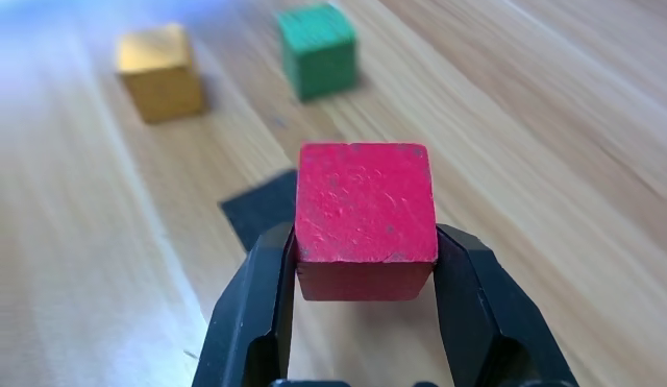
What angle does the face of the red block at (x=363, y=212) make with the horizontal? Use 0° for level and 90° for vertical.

6°

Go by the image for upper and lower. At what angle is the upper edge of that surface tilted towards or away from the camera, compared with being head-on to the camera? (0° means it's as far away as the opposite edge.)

away by 26°

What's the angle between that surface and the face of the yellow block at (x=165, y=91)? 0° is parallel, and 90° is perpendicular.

83°

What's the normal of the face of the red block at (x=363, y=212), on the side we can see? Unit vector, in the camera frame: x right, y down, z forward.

x=0.01, y=-0.47, z=-0.88

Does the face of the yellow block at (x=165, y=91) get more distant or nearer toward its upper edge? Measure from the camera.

nearer

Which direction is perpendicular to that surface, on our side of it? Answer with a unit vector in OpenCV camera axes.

x=0.32, y=0.77, z=-0.55

